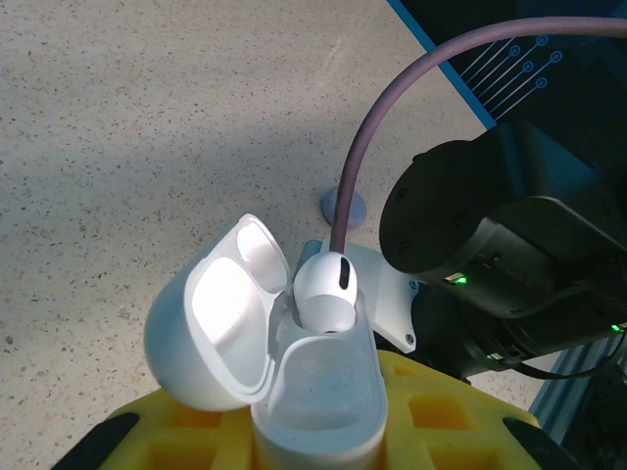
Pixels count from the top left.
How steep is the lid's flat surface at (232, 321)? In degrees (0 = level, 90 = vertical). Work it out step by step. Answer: Normal (right, down, forward): [0.88, -0.40, -0.27]
Up: [0.46, -0.45, -0.77]
Result: 38°
